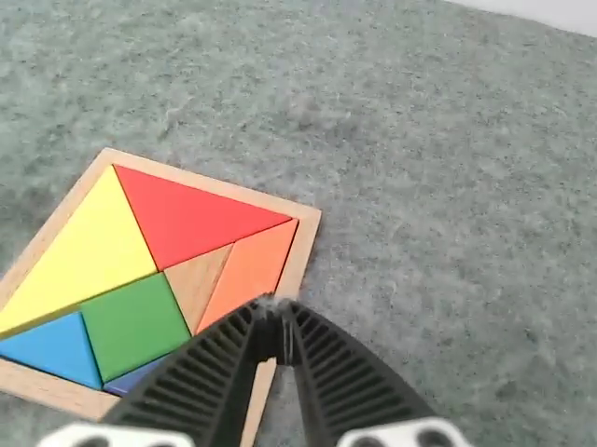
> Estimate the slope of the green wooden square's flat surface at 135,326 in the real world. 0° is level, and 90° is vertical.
2 degrees
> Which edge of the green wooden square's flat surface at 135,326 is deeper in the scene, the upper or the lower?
Upper
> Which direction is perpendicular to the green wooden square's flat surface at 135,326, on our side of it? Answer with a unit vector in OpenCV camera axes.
x=0.11, y=-0.51, z=-0.86
